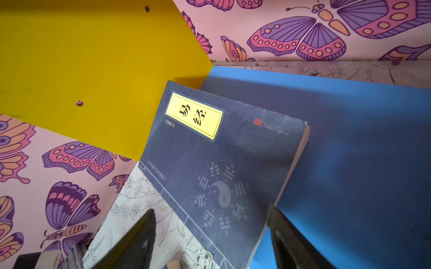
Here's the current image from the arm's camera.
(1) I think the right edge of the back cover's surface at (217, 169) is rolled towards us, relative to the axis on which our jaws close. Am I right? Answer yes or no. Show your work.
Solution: Normal (right, down, forward): x=-0.54, y=-0.18, z=-0.82
Line between the fingertips: x=1.00, y=0.00, z=0.04
Result: yes
